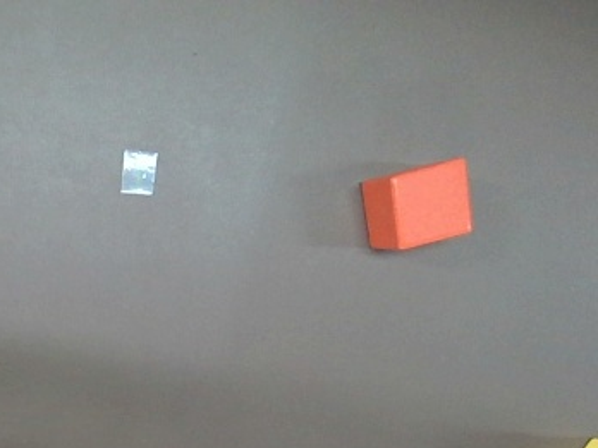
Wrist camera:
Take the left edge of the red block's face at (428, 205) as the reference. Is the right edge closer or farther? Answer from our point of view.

farther

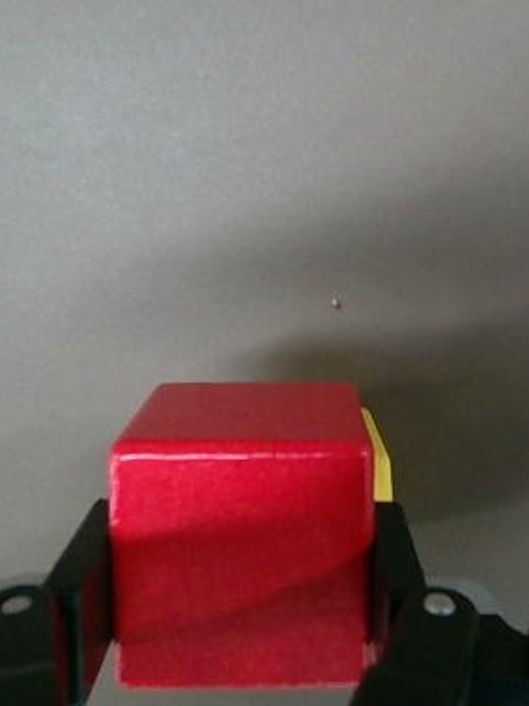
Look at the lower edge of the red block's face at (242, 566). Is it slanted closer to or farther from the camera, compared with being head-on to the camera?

farther from the camera

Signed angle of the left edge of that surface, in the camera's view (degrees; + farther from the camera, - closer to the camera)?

4

